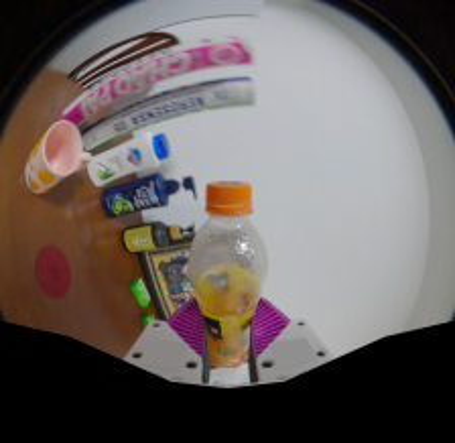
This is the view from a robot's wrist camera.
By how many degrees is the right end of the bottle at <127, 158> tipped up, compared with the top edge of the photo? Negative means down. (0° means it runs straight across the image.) 21
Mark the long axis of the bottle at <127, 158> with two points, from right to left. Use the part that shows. <167, 145> and <88, 175>
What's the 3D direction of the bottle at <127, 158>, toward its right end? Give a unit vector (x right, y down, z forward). x=0.99, y=-0.16, z=-0.02
